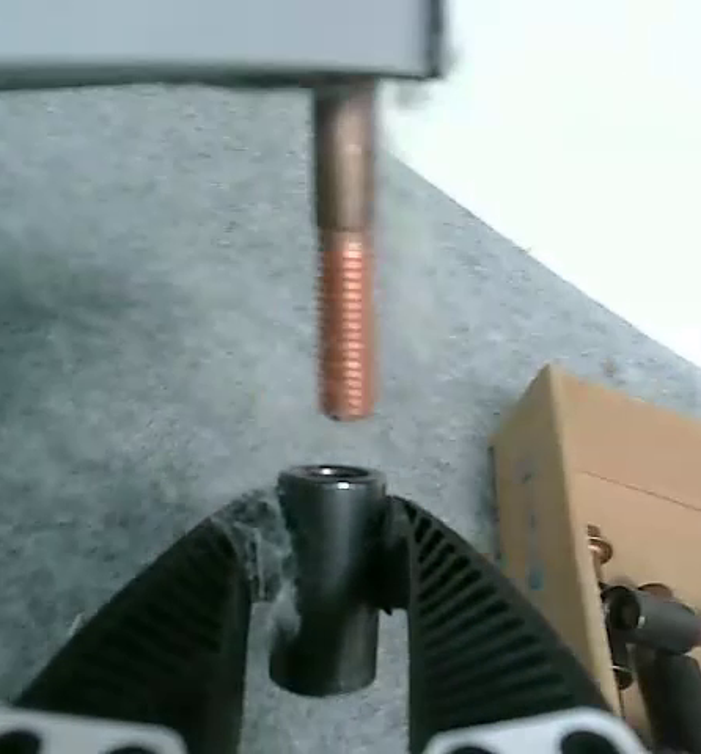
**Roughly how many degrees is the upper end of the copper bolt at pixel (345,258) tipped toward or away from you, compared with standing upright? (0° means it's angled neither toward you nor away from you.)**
Away from me by 23 deg.

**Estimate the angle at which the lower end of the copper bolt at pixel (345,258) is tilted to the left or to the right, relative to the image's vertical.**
To the right by 1 deg.

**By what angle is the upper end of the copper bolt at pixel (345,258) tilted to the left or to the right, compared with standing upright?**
To the left by 26 deg.

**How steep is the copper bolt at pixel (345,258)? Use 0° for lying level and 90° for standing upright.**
57 deg.

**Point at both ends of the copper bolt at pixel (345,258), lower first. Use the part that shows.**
(348,420) and (342,82)

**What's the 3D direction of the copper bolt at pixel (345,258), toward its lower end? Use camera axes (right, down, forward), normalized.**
x=0.01, y=0.96, z=0.27

